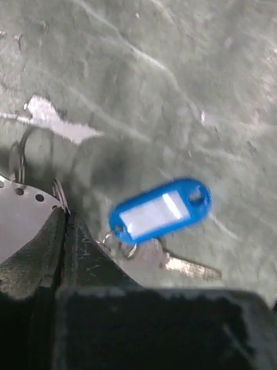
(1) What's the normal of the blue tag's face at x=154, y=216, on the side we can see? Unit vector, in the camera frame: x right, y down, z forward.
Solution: [-0.09, 0.43, -0.90]
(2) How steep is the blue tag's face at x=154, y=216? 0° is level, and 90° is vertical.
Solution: 7 degrees
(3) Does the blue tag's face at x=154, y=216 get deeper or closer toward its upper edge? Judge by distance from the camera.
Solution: Closer
